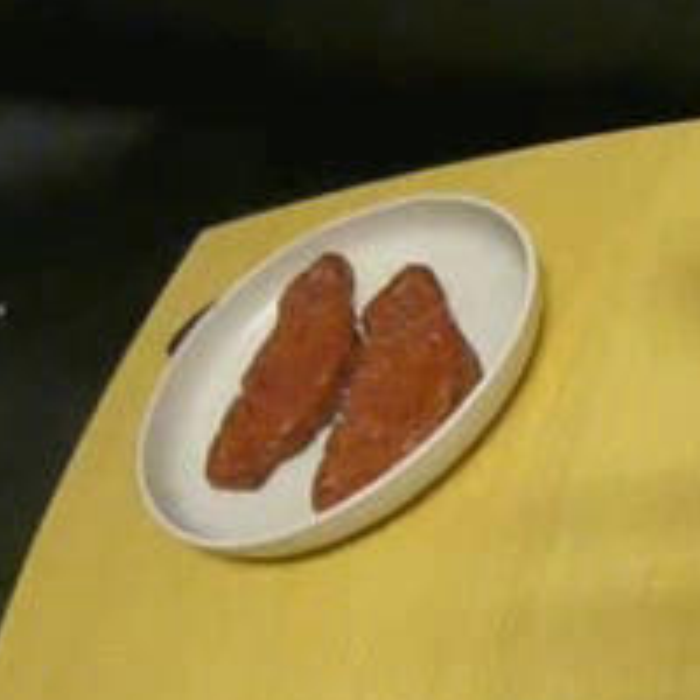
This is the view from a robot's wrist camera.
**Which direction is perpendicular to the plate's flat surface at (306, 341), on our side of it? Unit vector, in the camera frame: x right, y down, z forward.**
[-0.55, -0.60, -0.58]

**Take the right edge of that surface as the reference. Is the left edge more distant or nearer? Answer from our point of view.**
more distant

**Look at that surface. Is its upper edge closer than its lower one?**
no

